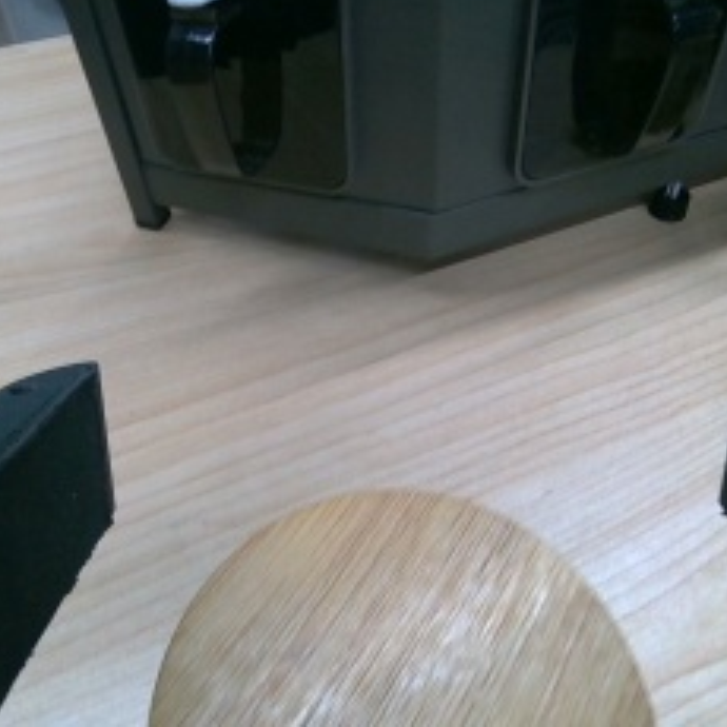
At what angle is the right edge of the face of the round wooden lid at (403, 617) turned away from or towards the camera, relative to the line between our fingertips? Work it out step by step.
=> Normal (right, down, forward): [-0.02, -0.64, -0.77]
Line between the fingertips: [1.00, 0.00, 0.03]
Result: 3° towards
